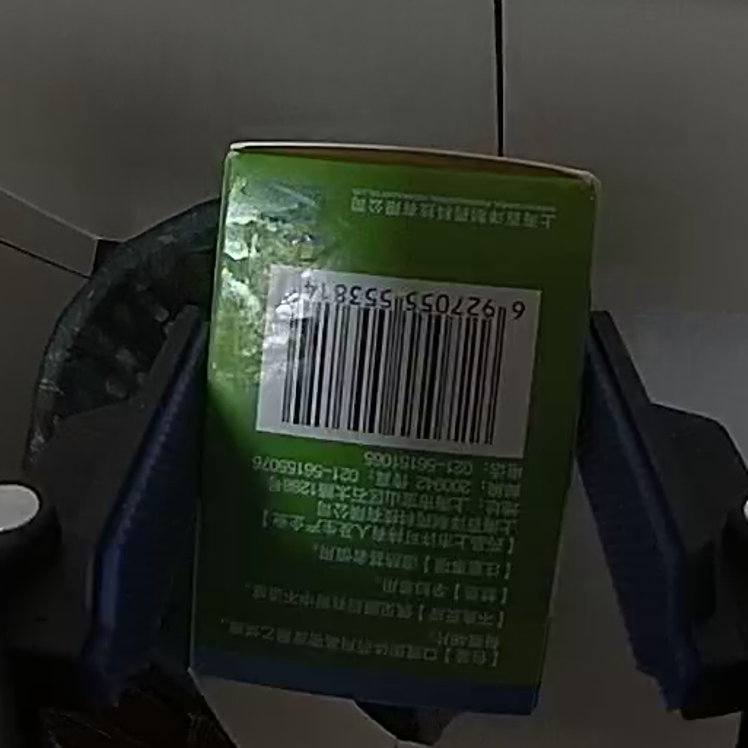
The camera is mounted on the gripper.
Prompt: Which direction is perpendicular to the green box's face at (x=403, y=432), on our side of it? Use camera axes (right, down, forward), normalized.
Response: x=-0.10, y=0.14, z=-0.99

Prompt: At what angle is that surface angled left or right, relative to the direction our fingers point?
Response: 4° left

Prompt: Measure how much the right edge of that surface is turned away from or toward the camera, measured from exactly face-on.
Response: 4° toward

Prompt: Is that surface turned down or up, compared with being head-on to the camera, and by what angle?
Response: 12° down

